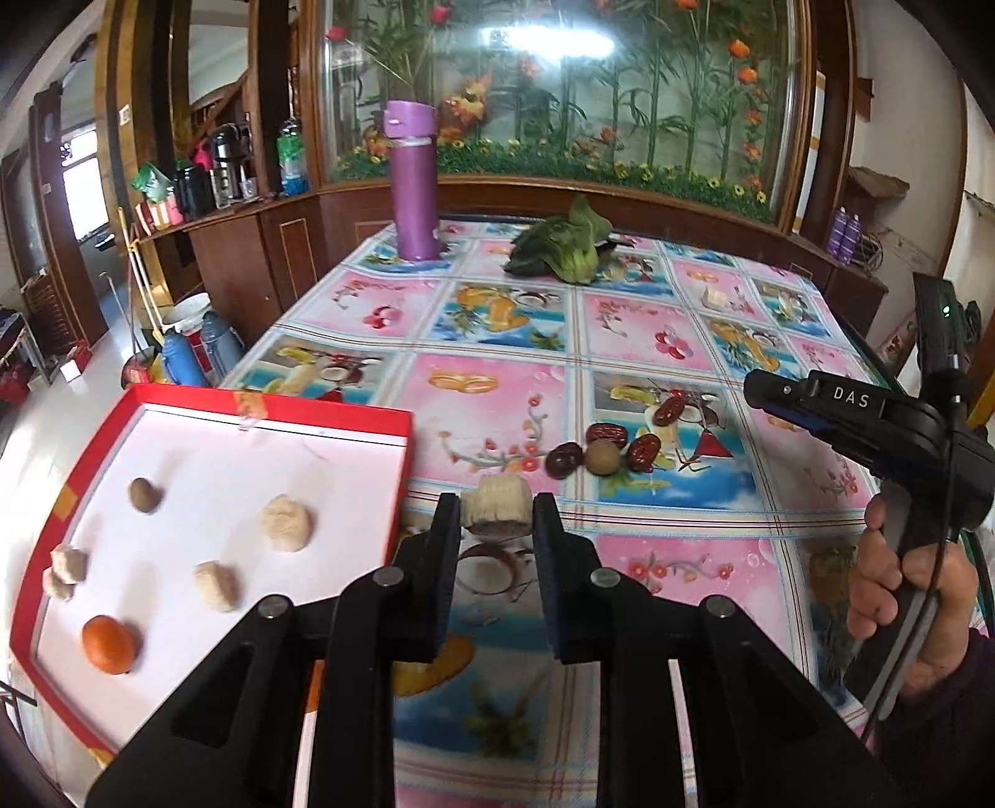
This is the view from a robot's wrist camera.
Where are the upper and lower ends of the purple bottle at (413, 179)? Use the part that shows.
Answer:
(409, 98) and (419, 261)
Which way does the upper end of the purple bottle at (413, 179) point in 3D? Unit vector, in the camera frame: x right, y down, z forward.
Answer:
x=0.02, y=-0.73, z=-0.69
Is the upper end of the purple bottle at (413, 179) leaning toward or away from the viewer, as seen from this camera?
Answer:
toward
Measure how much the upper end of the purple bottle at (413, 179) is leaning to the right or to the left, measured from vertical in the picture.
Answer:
left by 4 deg
